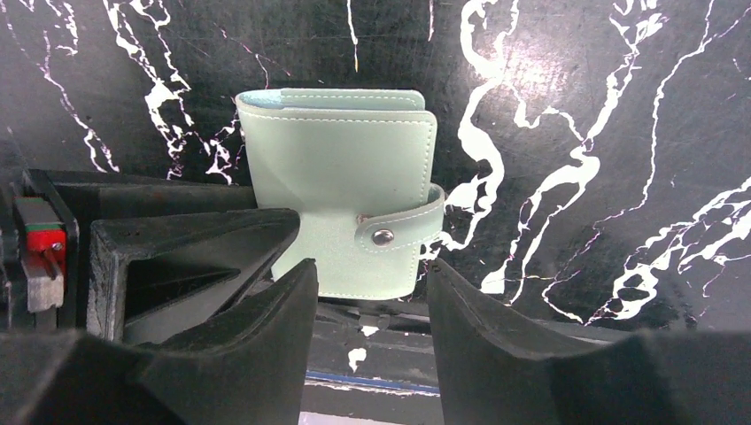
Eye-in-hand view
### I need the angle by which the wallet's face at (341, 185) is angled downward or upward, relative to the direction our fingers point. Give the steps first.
Normal (right, down, forward): [-0.06, 0.60, -0.80]
Fingers: [-0.01, -0.76, 0.65]
Result: up by 13 degrees

